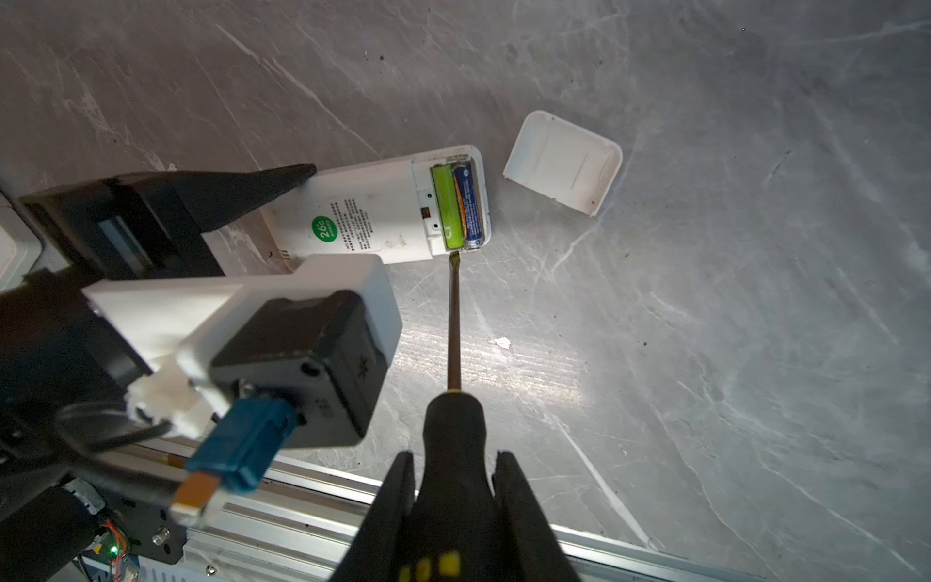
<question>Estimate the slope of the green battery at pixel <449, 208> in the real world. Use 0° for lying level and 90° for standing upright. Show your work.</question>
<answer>Ends: lower <456, 248>; upper <441, 165>
Axis, upper to lower (right, down, forward): (0.17, 0.87, 0.46)
Up: (-0.12, 0.24, -0.96)
Result: 15 deg</answer>
